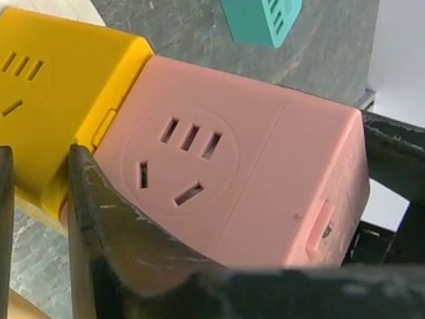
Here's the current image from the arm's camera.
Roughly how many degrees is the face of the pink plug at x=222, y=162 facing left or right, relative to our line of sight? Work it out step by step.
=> Normal (right, down, forward): x=-0.18, y=-0.33, z=-0.92
Result: 10 deg left
